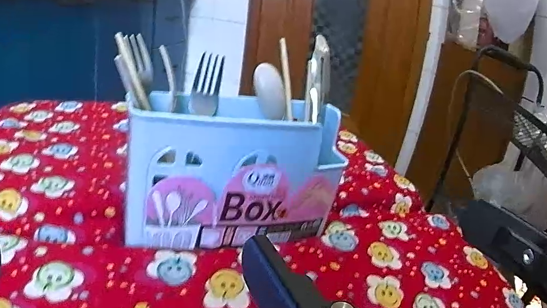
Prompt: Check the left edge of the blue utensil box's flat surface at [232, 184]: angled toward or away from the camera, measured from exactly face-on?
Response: toward the camera

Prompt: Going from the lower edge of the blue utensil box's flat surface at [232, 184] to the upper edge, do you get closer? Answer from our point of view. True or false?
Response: true

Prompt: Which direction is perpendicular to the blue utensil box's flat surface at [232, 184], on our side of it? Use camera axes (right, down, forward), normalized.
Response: x=0.40, y=0.41, z=-0.82

